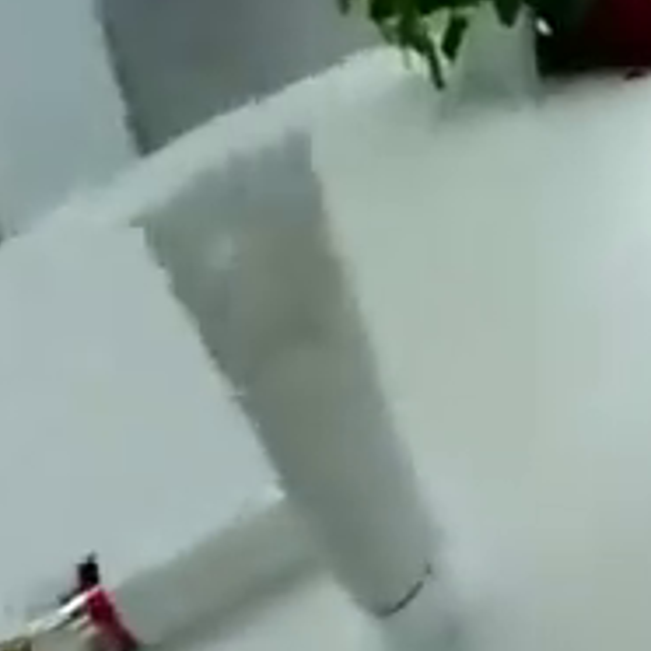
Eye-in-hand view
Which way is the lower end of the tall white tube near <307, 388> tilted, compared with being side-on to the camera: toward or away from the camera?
Away.
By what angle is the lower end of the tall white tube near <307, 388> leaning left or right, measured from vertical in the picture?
24° right.
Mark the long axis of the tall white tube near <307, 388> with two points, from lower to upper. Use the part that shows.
<412, 601> and <220, 168>
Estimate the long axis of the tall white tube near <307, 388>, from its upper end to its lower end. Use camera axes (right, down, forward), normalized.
x=0.34, y=0.84, z=0.41
